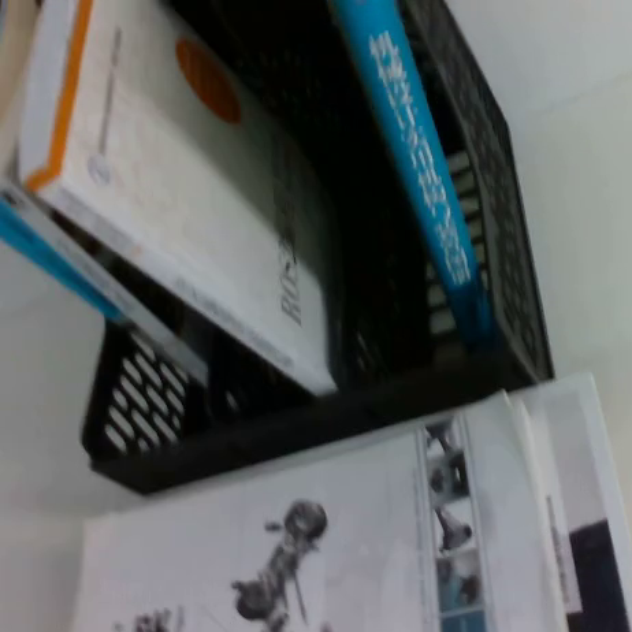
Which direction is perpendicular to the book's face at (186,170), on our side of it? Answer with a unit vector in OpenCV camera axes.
x=0.82, y=-0.34, z=-0.46

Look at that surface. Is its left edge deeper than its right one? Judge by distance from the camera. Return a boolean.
false

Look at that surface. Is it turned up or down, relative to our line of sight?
up

